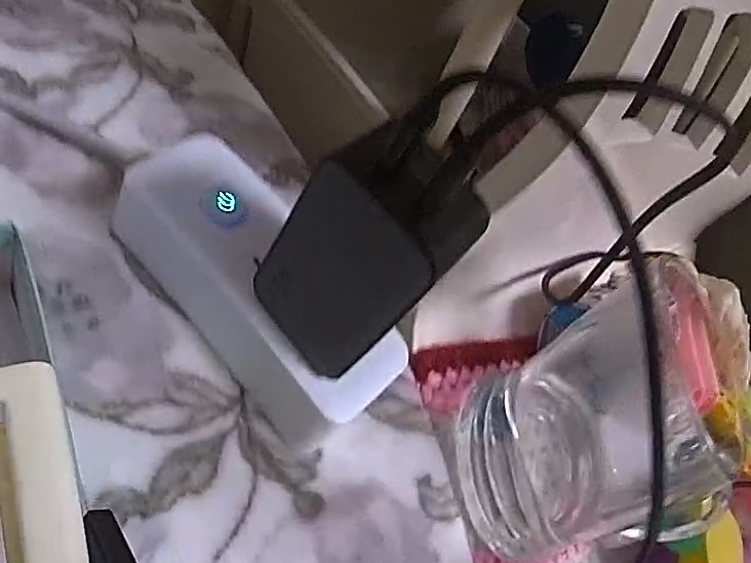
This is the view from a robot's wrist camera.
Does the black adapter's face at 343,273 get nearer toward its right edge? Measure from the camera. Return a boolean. True
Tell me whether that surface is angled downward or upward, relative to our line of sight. Down.
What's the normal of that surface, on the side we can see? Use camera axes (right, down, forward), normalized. x=-0.54, y=0.44, z=-0.71
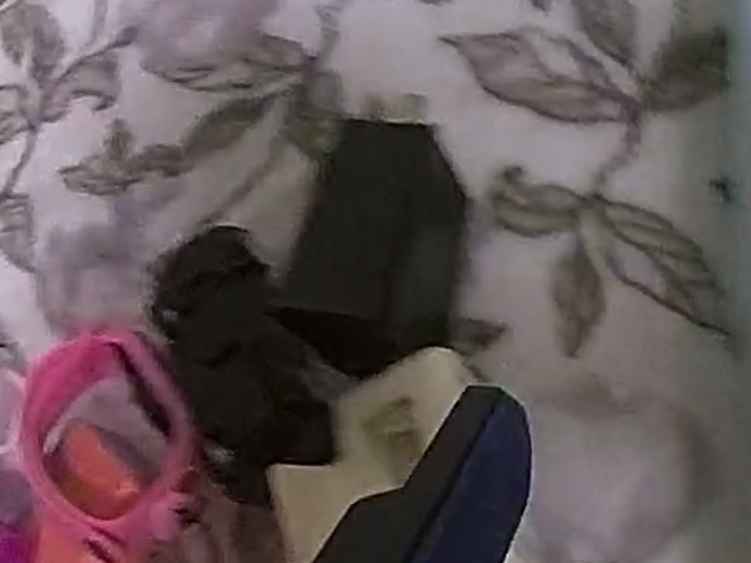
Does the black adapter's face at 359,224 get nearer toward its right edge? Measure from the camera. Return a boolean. True
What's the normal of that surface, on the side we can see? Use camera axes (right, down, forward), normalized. x=-0.33, y=-0.44, z=-0.83
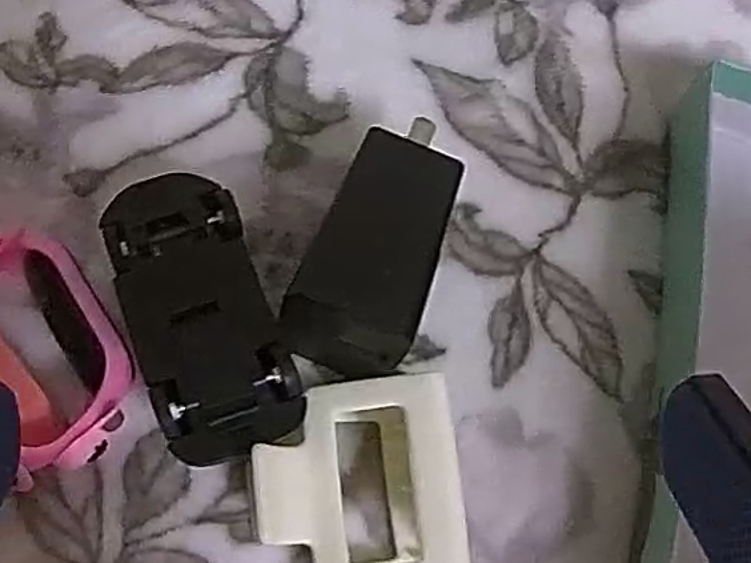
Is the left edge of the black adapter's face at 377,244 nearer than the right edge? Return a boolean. True
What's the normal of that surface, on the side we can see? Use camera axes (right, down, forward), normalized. x=0.20, y=-0.39, z=-0.90
